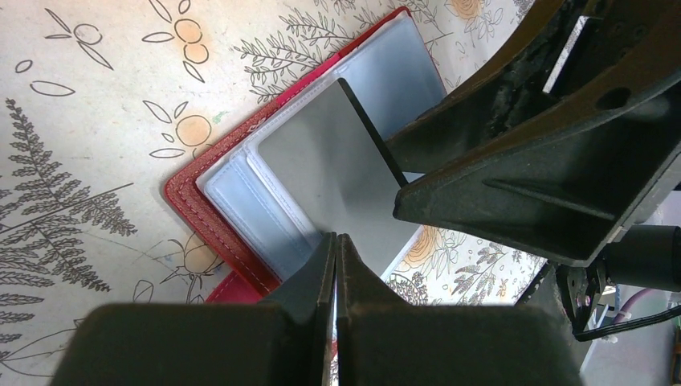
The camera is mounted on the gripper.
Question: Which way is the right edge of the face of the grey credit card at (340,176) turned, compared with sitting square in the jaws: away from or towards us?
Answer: away

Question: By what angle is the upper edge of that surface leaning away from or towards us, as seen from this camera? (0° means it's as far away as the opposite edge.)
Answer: 3 degrees away

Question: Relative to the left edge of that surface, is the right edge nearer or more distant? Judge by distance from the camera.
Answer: more distant

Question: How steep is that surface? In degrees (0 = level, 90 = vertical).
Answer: 4 degrees

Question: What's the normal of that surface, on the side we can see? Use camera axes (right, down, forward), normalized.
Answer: [0.56, -0.01, -0.83]

